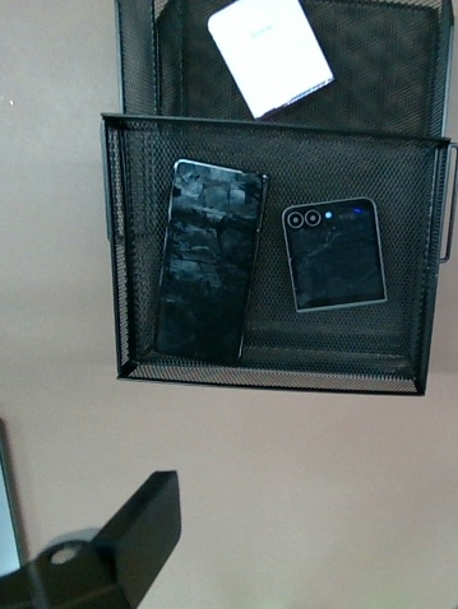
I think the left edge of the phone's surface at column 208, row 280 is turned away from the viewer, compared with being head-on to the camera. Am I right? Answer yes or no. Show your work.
Normal (right, down, forward): [-0.27, 0.21, -0.94]
Result: Yes
